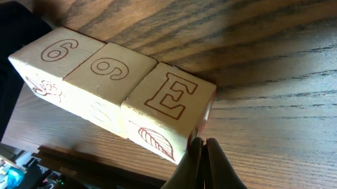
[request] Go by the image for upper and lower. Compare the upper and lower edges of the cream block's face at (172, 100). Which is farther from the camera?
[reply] the upper edge
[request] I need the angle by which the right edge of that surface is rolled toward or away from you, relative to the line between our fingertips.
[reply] 9 degrees away from me
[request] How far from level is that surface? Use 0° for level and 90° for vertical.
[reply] 89 degrees
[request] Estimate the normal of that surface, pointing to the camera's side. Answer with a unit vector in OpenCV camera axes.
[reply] (0.04, -0.62, -0.79)
